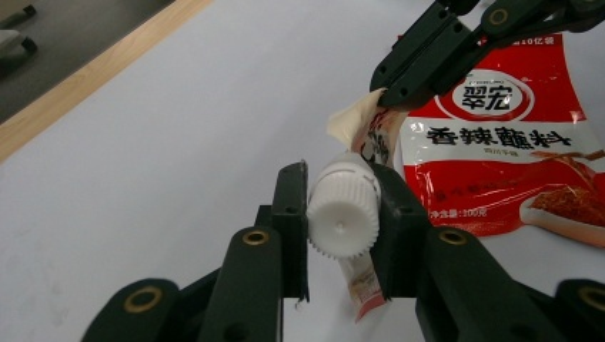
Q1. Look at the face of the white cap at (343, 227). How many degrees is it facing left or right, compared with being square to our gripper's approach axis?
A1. left by 5 deg

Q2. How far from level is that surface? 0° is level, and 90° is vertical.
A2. 44 deg

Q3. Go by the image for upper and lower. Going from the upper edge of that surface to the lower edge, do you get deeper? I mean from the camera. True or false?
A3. true

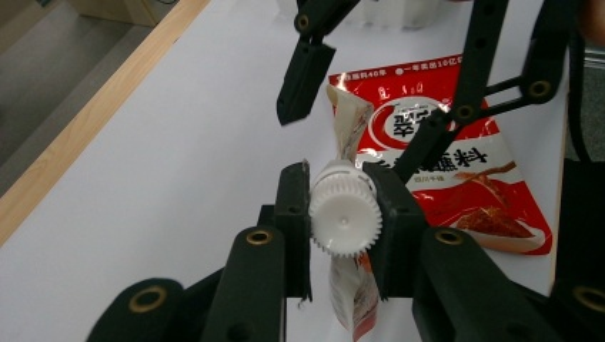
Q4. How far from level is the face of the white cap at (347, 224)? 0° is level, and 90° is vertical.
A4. 35 deg

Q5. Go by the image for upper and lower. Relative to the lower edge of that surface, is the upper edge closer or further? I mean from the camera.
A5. closer

